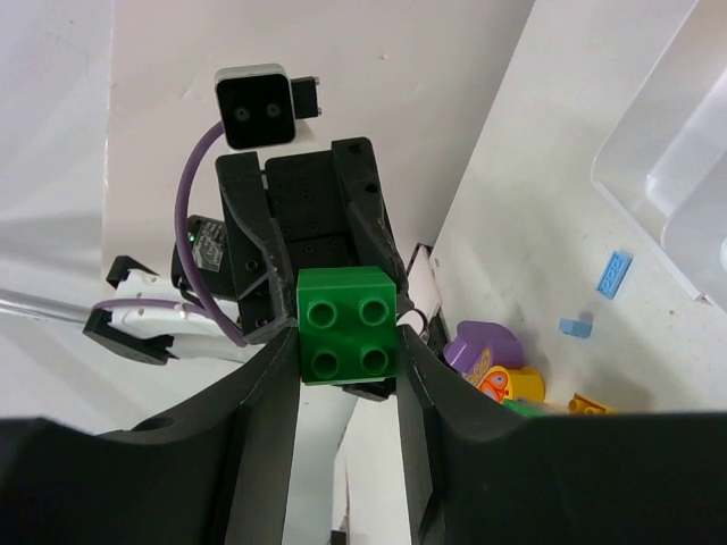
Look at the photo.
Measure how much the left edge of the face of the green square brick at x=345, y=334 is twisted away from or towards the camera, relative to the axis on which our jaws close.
Towards the camera by 6 degrees
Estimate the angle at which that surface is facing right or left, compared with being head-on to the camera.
Right by 3 degrees
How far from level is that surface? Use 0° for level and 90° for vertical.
87 degrees
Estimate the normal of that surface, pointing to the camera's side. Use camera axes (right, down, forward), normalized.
(0.09, 0.07, -0.99)
